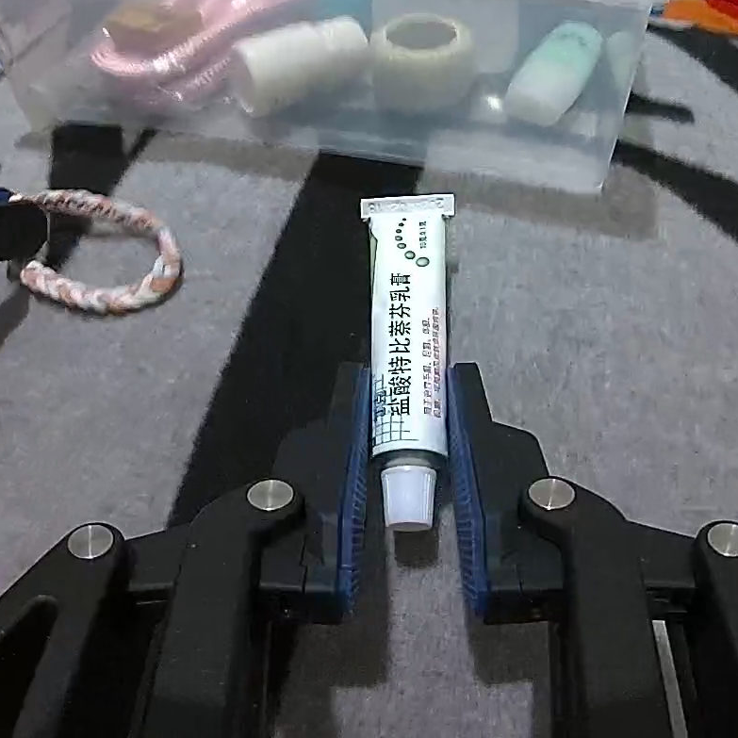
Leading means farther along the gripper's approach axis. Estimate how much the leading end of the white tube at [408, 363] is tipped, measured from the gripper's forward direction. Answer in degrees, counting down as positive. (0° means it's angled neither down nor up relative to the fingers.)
-39
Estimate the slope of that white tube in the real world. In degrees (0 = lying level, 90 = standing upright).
6°
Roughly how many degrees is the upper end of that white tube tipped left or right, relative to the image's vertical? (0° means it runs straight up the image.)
0°
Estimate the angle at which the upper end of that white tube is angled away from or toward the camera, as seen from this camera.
away from the camera by 27°
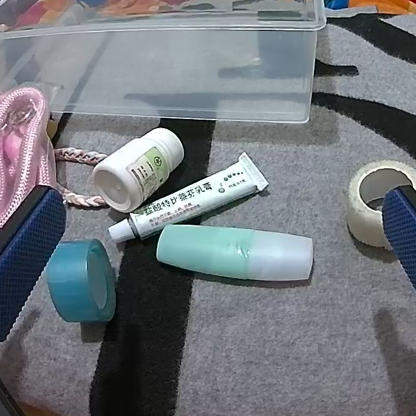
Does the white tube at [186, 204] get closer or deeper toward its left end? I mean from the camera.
closer
